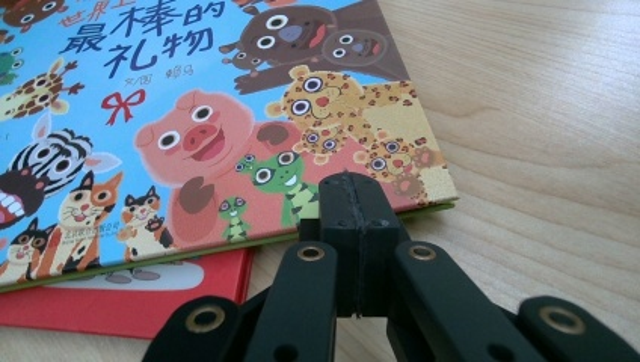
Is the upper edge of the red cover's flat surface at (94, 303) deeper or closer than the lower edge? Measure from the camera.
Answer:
deeper
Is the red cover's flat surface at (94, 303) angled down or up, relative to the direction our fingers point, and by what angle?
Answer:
43 degrees up
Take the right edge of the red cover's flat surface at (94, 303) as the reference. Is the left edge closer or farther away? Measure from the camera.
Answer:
farther away
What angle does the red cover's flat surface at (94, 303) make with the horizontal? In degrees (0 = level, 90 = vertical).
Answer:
6 degrees
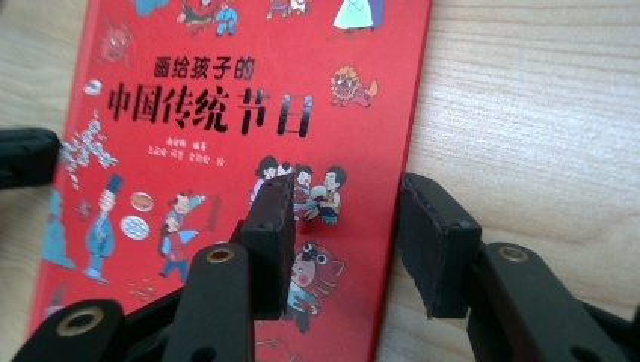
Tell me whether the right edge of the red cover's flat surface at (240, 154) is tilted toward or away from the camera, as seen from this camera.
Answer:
toward the camera
